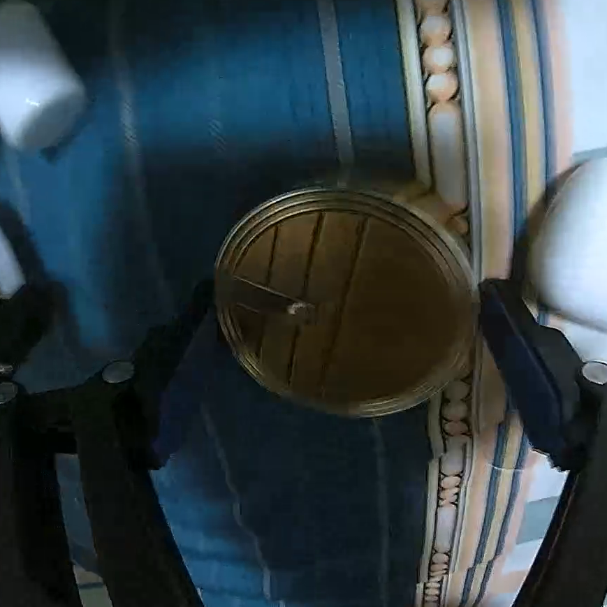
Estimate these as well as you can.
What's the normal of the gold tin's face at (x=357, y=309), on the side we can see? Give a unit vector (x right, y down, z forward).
[-0.21, 0.46, -0.86]
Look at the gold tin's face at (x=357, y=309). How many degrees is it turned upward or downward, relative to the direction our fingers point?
Up by 5°.
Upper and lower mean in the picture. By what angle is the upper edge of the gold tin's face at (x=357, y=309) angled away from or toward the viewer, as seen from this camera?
Toward by 28°.
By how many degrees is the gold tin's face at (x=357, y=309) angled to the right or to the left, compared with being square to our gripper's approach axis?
Left by 6°.
